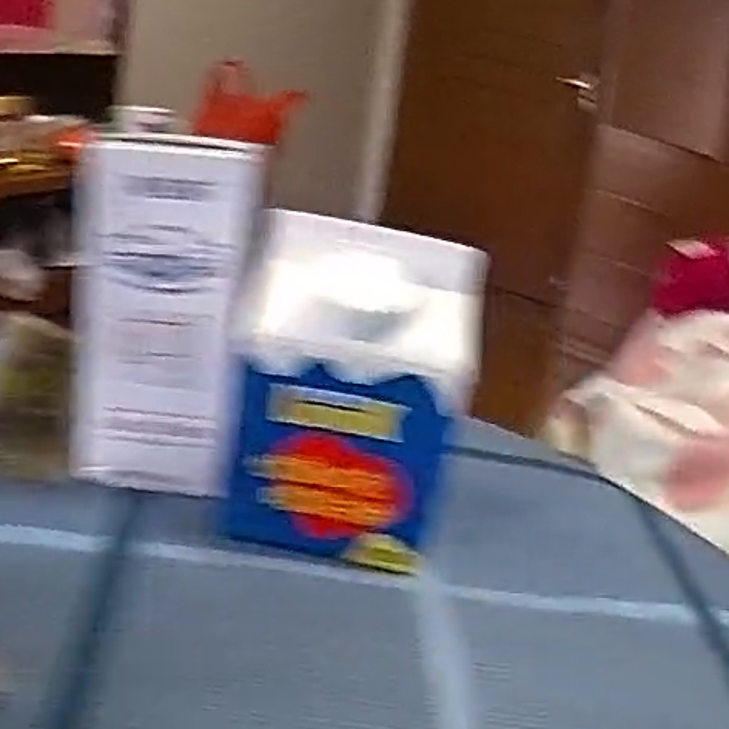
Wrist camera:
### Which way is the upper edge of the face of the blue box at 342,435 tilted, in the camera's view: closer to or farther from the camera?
closer

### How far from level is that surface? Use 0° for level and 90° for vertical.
87 degrees

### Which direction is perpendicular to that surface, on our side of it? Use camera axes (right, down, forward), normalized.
(-0.01, 0.25, -0.97)

